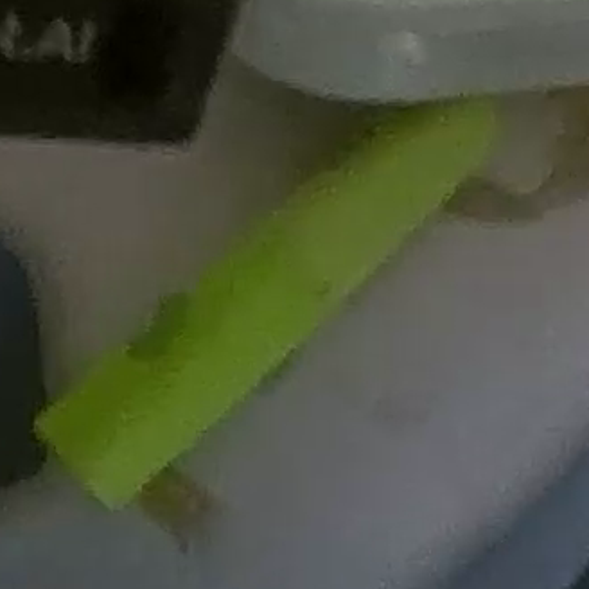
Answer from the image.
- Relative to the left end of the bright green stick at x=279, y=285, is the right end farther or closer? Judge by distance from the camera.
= Farther.
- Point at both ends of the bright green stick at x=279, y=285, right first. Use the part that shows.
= x=484, y=91 and x=71, y=473
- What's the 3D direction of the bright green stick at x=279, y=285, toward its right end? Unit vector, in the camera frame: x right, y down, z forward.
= (0.71, -0.67, 0.23)
